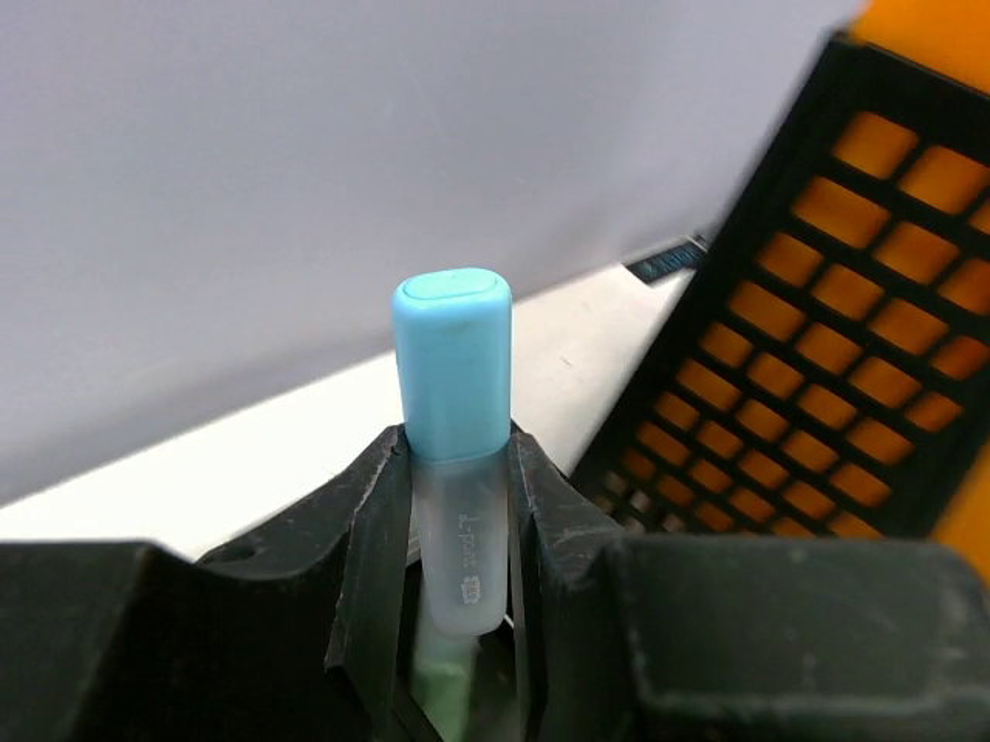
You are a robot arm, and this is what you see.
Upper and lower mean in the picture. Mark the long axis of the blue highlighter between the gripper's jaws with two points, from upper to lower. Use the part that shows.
449,269 and 470,636
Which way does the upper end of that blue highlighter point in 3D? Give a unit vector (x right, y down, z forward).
(-0.01, -0.84, -0.54)
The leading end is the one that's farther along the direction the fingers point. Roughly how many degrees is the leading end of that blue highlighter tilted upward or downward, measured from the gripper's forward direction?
73 deg up.
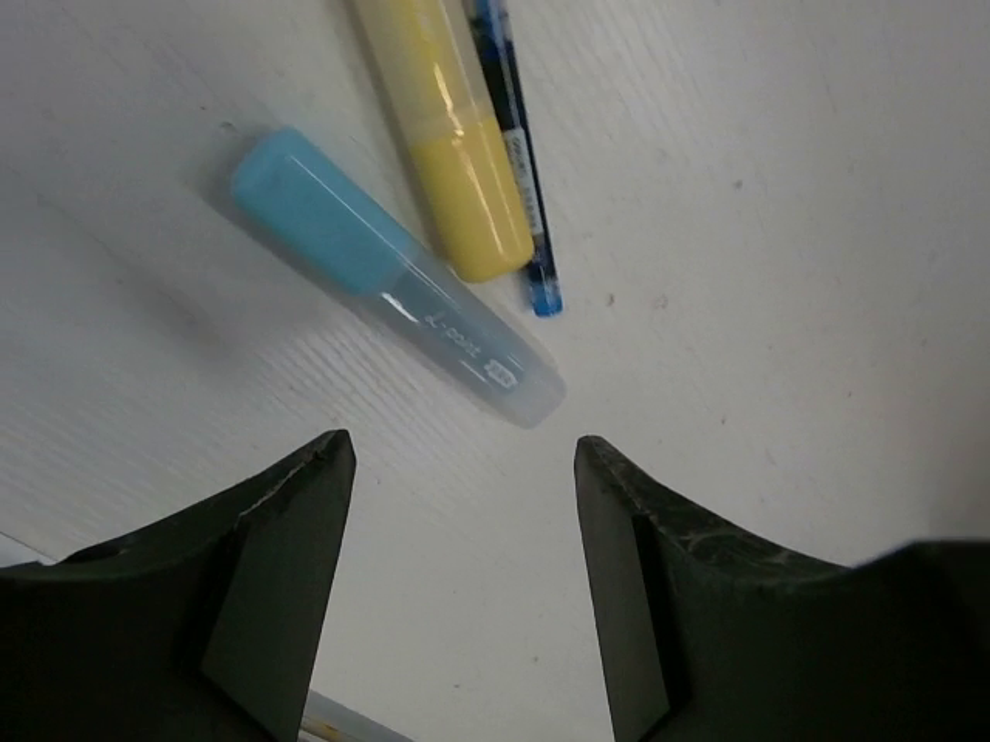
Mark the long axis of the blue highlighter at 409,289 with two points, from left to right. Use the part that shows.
251,151 and 550,414
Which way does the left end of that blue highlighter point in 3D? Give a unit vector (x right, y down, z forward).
(-0.61, -0.54, -0.58)
